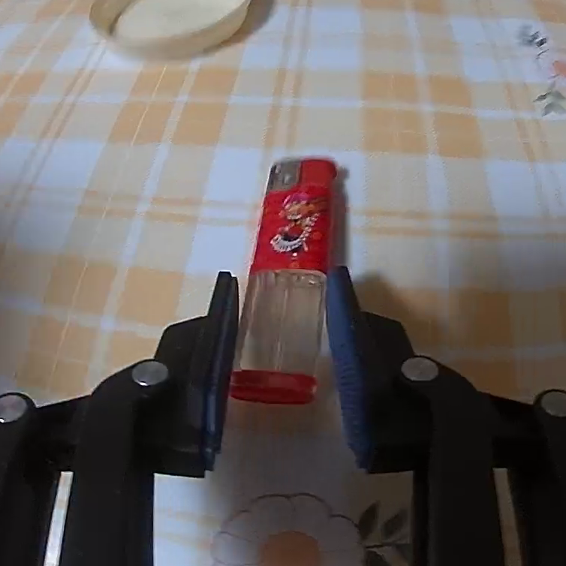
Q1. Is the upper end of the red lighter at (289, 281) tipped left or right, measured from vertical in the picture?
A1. right

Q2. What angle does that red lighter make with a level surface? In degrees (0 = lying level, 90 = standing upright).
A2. 2 deg

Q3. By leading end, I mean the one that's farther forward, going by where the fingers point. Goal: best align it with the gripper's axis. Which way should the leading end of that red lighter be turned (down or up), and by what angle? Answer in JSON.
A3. {"turn": "down", "degrees": 39}

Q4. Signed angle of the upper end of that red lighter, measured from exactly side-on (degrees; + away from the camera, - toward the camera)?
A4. 25

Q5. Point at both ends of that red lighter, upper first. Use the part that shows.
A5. (308, 156) and (269, 405)

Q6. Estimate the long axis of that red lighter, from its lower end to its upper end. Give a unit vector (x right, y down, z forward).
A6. [0.15, -0.91, 0.38]

